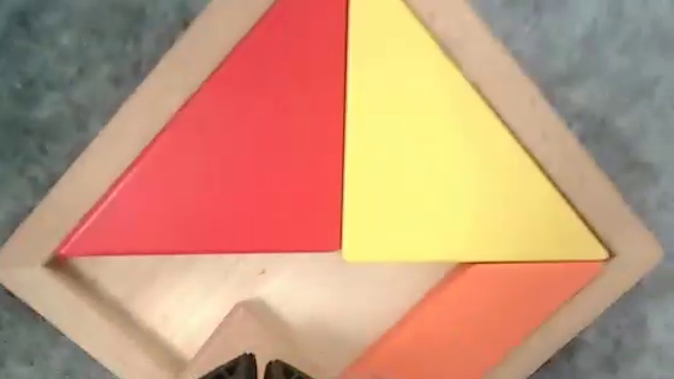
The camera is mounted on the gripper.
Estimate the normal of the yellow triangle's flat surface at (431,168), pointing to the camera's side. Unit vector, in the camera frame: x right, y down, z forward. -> [0.13, 0.11, -0.99]
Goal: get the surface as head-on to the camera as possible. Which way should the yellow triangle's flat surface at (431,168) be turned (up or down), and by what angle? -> turn it 5 deg up
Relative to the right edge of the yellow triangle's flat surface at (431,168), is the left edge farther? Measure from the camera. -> no
